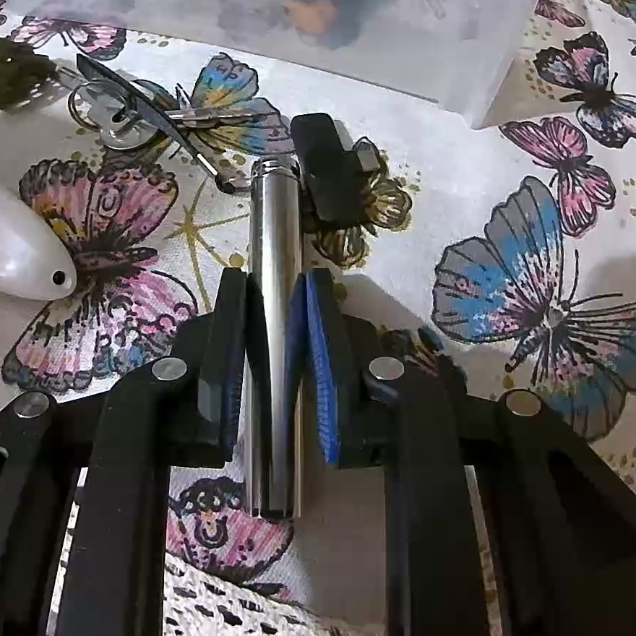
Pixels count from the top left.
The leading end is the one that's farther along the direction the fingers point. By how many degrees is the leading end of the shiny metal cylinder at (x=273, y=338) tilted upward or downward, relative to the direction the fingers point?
41 degrees up

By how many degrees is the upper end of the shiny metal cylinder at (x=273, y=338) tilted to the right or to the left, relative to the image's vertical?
0 degrees

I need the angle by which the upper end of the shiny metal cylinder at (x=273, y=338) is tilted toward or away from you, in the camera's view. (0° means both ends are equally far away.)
16 degrees away

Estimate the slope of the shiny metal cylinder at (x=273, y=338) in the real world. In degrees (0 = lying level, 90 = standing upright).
0 degrees

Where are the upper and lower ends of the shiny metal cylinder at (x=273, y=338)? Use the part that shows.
(x=273, y=155) and (x=272, y=517)

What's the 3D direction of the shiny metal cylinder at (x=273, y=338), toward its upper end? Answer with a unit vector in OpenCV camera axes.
[-0.04, -0.96, 0.27]

